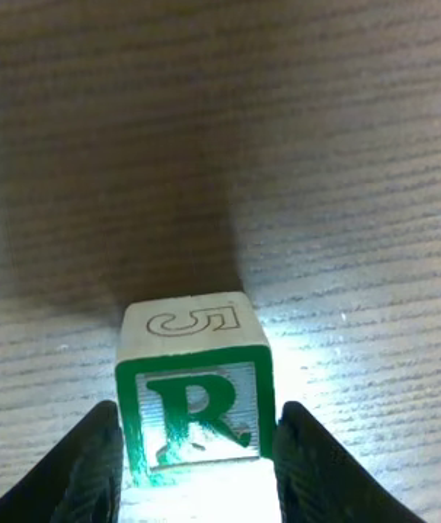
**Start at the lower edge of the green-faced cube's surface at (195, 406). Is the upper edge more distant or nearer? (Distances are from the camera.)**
nearer

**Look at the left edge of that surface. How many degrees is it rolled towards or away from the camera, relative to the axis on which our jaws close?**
towards by 2 degrees

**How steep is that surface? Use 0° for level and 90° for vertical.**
8 degrees

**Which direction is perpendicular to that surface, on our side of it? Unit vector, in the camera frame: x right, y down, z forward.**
(0.09, 0.14, -0.99)

